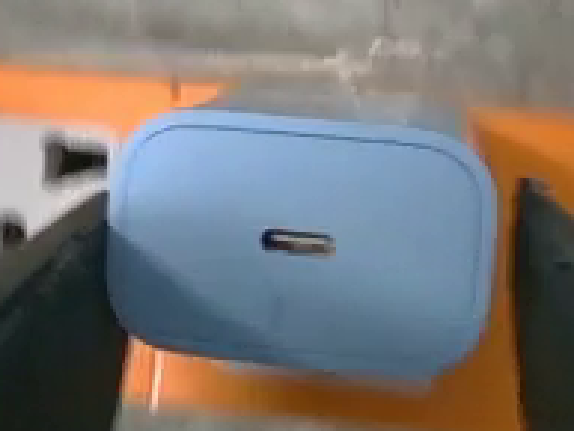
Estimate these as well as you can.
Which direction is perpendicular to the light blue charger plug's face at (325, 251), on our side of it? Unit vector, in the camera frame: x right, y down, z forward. [-0.22, 0.14, -0.97]
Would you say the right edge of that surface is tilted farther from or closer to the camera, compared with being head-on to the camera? closer to the camera
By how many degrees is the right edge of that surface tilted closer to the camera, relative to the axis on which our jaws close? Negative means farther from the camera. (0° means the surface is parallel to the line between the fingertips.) 8
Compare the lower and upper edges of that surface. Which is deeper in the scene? the lower edge
